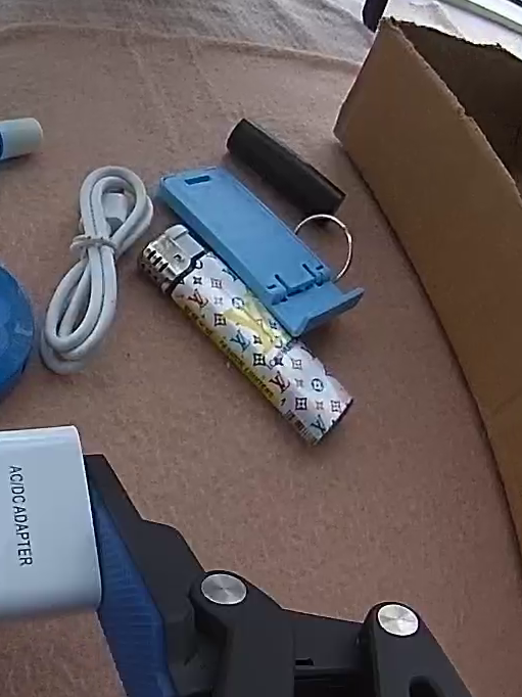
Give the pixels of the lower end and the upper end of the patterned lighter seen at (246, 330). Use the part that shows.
(333, 427) and (152, 238)
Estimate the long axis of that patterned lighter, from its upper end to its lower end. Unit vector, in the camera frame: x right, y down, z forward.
x=0.70, y=0.70, z=-0.10
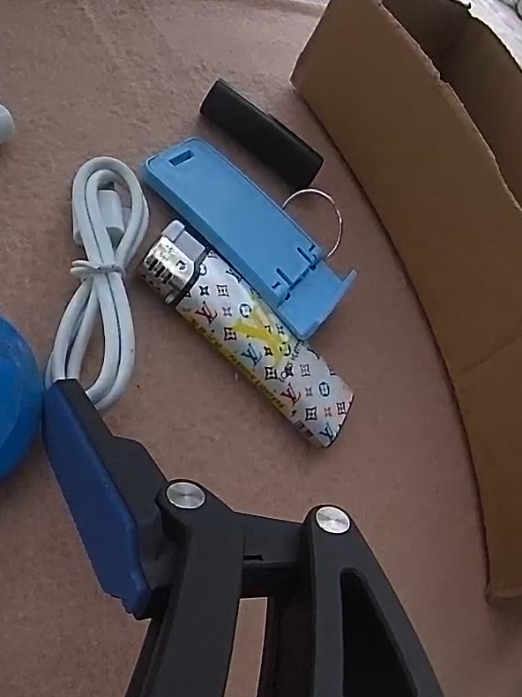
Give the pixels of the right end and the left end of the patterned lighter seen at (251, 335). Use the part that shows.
(343, 429) and (152, 245)
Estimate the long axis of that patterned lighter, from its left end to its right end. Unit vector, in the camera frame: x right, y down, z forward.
x=0.73, y=0.66, z=0.19
